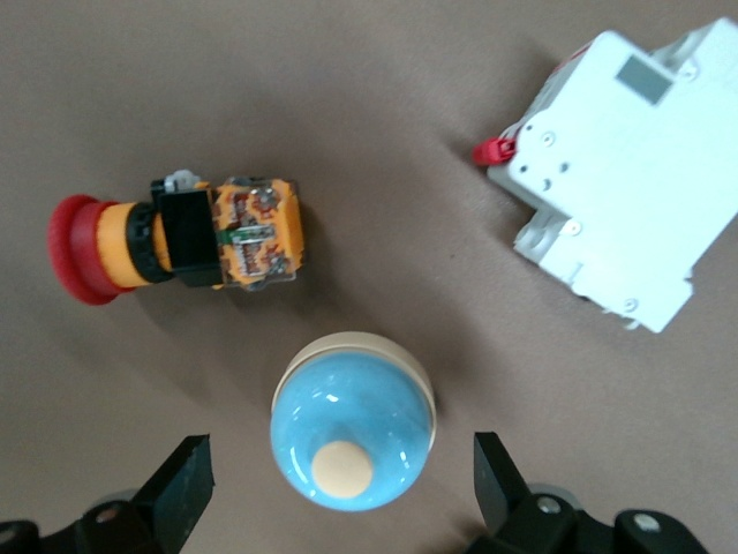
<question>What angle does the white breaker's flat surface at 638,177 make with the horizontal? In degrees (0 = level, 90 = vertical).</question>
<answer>0°.</answer>
